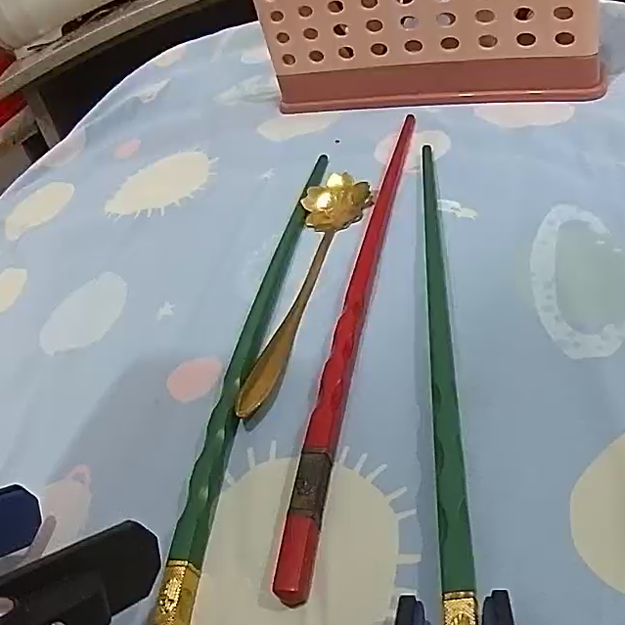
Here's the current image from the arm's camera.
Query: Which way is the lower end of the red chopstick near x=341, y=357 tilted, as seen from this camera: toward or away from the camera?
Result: toward the camera
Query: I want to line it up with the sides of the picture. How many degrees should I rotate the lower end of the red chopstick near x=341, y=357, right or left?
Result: turn it right by 14 degrees
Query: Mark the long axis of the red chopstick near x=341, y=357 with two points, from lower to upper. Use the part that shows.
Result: x=286, y=606 and x=411, y=115
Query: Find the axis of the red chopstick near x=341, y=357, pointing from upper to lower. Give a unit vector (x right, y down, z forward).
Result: x=-0.21, y=0.67, z=-0.71
